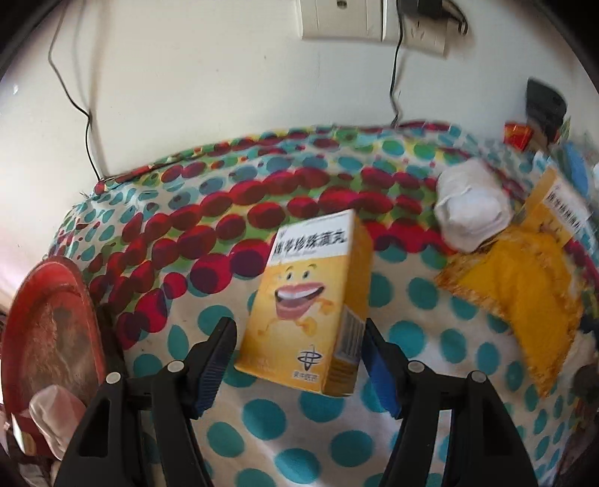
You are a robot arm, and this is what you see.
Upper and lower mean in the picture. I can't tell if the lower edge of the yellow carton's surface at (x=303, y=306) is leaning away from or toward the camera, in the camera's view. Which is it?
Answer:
Toward
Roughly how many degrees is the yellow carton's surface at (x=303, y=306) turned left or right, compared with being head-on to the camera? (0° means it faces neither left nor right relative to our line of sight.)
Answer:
Left by 33°
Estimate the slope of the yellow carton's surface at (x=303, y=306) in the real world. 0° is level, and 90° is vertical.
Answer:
29°
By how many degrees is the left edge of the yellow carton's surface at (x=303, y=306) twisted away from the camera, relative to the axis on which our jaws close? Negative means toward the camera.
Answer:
34
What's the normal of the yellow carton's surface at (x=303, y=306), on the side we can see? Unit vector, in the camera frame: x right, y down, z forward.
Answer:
[-0.53, -0.49, -0.69]
